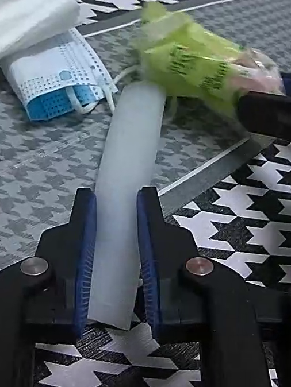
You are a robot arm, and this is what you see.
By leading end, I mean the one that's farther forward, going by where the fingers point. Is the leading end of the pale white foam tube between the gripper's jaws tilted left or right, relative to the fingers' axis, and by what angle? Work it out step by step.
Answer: Ends: upper x=136, y=81; lower x=104, y=326
Axis, lower to upper (right, down, forward): [0.08, -0.90, 0.44]
Fingers: [-0.09, -0.49, 0.87]
Result: 9 degrees right.
